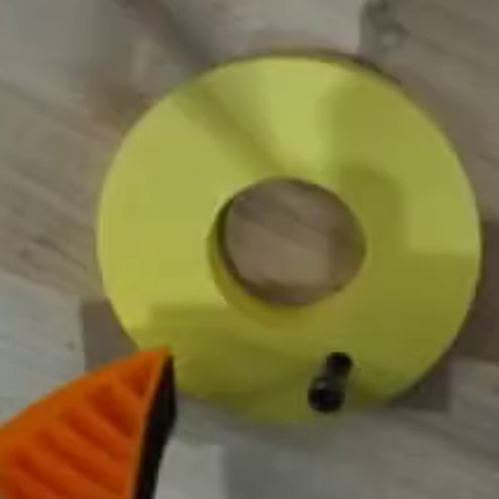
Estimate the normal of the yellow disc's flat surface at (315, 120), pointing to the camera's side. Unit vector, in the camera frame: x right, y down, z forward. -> [-0.12, 0.33, -0.94]
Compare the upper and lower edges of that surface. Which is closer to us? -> Upper
